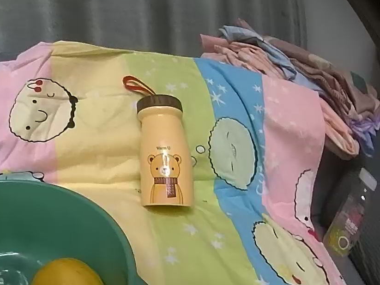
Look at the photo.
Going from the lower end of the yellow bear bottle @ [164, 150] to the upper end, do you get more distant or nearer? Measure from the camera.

More distant

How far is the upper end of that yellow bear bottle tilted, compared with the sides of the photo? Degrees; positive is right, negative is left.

-6

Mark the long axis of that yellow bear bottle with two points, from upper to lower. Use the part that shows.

[156, 94] and [168, 205]

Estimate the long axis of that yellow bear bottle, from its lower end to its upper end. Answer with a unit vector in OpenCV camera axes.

x=-0.09, y=-0.92, z=0.38

